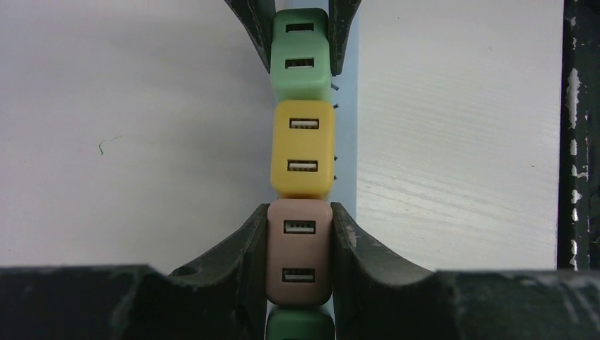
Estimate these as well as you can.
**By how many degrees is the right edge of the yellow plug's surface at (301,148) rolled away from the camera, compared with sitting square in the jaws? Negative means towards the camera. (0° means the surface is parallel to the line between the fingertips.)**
-2

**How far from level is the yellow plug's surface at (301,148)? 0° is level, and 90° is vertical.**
4 deg

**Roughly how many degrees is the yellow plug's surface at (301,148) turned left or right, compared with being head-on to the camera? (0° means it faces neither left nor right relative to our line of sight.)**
3 deg left

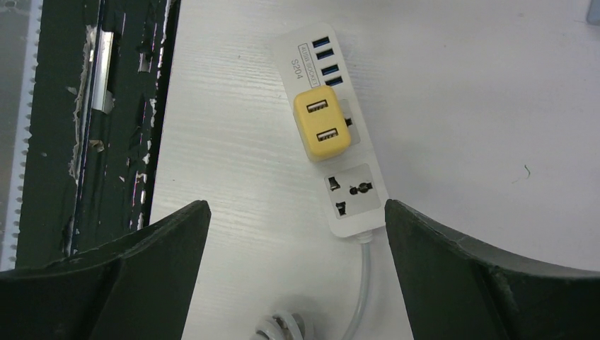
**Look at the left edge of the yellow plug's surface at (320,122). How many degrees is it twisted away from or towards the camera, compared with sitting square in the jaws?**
1 deg away

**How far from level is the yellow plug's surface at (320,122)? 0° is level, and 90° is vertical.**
4 deg

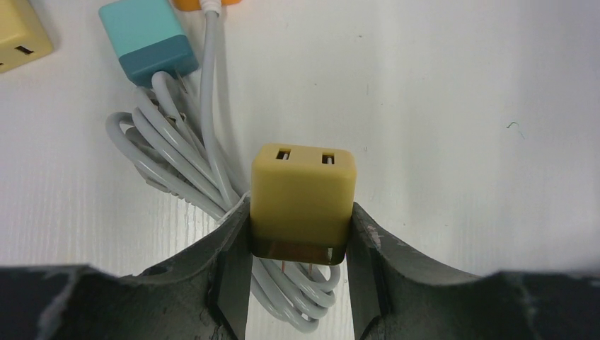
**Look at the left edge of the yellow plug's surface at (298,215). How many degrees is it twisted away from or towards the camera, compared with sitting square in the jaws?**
4 deg away

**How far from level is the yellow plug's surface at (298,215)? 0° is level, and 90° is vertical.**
24 deg

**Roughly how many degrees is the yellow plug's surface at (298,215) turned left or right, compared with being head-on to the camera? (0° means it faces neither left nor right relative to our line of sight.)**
5 deg left

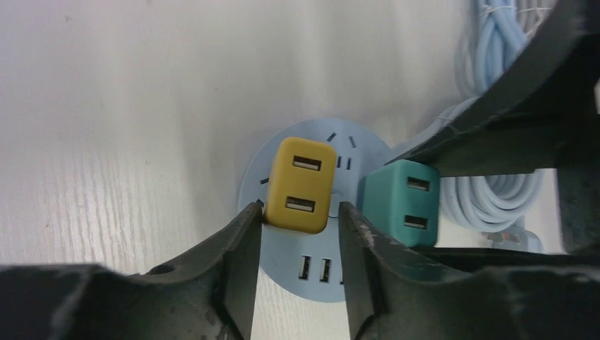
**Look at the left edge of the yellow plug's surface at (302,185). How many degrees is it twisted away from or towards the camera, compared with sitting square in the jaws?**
11 deg towards

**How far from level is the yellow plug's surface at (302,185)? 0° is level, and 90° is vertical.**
13 deg

